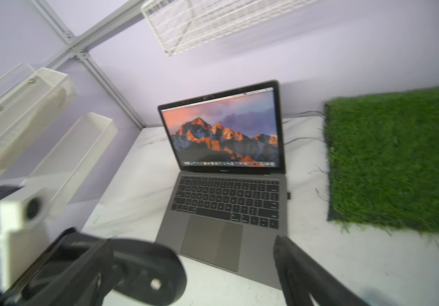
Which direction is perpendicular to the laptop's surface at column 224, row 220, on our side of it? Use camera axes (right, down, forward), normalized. [-0.32, -0.58, -0.75]
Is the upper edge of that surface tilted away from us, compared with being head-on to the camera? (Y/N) Y
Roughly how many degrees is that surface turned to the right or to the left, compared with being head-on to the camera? left by 18°
